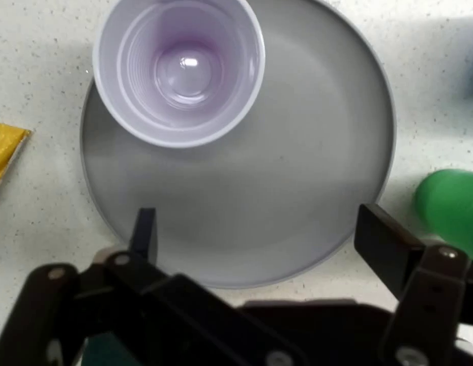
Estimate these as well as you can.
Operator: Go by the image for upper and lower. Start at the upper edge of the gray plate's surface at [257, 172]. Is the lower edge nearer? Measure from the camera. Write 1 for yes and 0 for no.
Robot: 0
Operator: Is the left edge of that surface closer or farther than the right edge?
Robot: Closer.
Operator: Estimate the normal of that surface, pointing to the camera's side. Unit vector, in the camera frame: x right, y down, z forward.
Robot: x=0.09, y=0.24, z=-0.97
